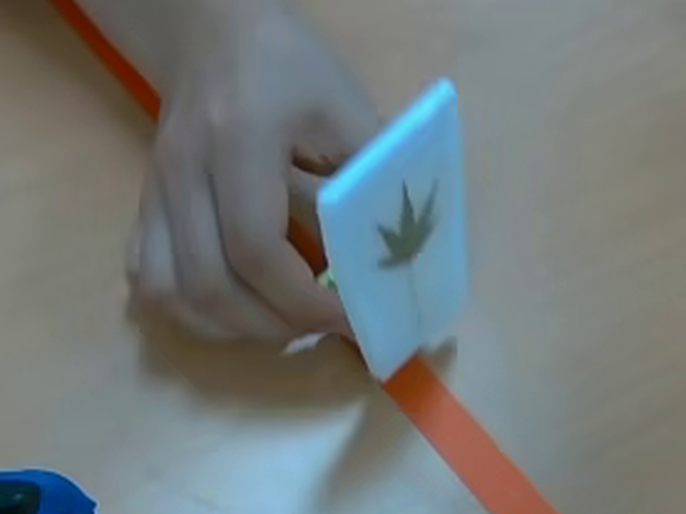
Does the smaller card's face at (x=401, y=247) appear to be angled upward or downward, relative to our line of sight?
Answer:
Down.
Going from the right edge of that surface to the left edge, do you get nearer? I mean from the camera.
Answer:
Yes.
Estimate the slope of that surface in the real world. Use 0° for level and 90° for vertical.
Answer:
78°.
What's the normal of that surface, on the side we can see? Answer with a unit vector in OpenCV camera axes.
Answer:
(0.73, 0.39, -0.57)
